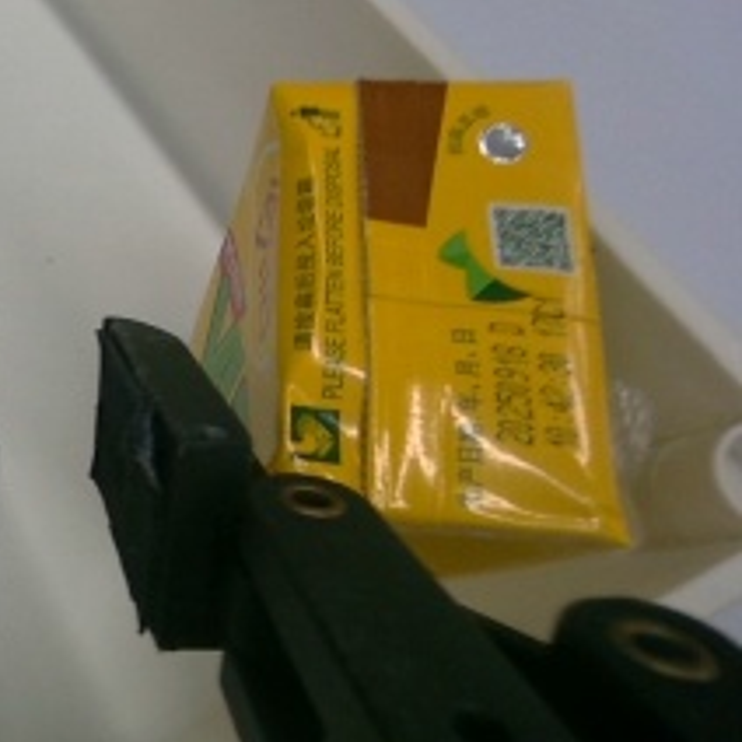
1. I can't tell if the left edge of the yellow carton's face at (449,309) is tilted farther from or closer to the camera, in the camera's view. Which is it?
Closer to the camera.
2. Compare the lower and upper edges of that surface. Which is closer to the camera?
The lower edge.
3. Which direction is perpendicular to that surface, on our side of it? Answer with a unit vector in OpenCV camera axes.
(0.28, -0.29, -0.92)
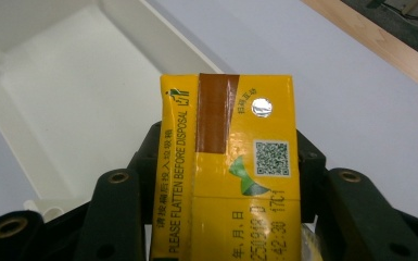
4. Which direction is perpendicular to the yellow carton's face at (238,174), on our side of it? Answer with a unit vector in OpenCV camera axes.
(-0.01, -0.26, -0.97)
